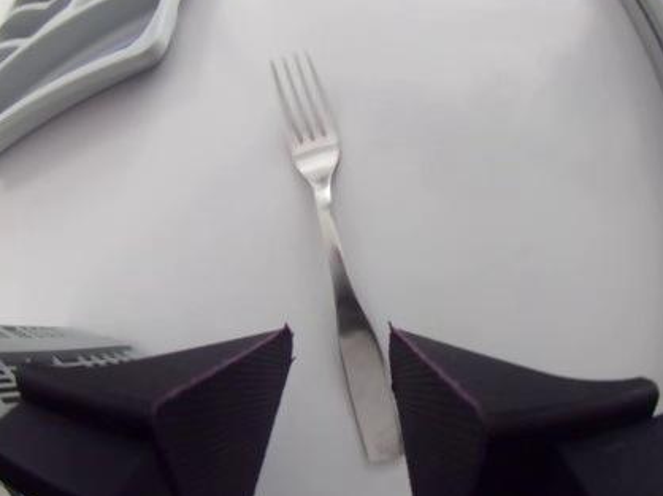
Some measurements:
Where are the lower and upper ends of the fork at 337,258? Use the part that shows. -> 384,461 and 293,55
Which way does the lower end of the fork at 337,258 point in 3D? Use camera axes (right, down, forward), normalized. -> x=0.21, y=0.96, z=-0.19
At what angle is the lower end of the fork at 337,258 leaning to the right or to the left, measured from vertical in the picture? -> right by 13 deg
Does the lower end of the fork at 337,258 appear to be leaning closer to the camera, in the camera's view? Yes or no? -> yes
